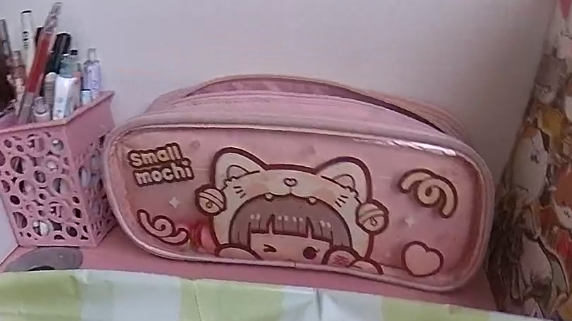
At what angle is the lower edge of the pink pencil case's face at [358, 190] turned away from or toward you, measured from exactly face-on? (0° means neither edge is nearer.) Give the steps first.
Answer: Normal (right, down, forward): (-0.04, 0.28, -0.96)
Result: Away by 19 deg.
